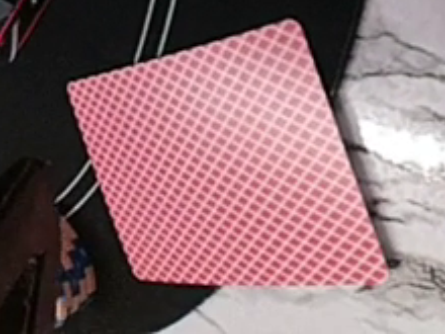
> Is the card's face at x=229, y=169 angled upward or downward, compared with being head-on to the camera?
Down.
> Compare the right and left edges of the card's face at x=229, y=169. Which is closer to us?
Right.
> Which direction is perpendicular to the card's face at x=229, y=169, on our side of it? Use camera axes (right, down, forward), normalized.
[-0.63, 0.37, -0.68]
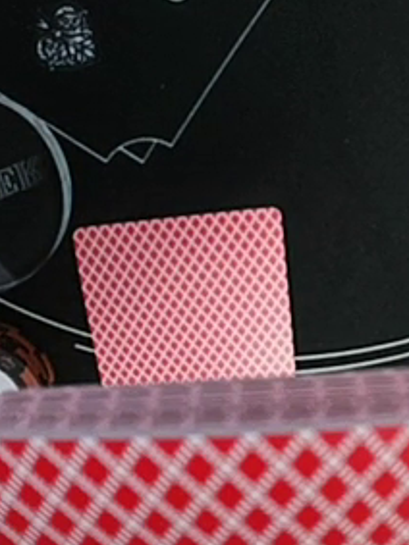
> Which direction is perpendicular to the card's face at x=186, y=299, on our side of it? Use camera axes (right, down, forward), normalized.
[-0.04, 0.31, -0.95]
